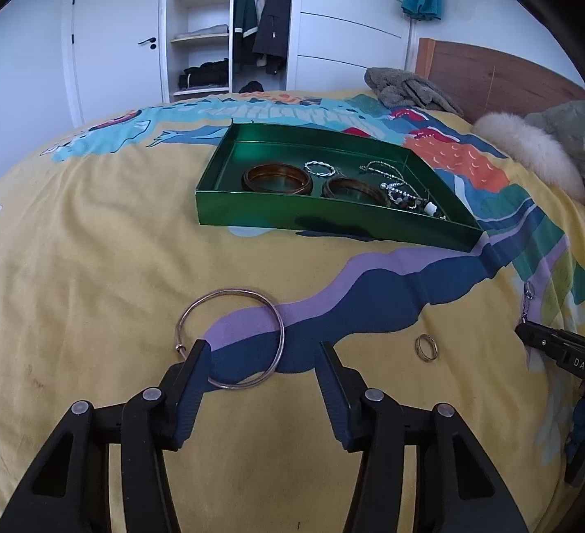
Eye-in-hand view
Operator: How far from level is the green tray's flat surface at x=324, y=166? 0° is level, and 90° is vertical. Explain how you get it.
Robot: Normal (right, down, forward): (0.13, -0.72, -0.68)
Up: (0.12, -0.67, -0.73)
Result: 4°
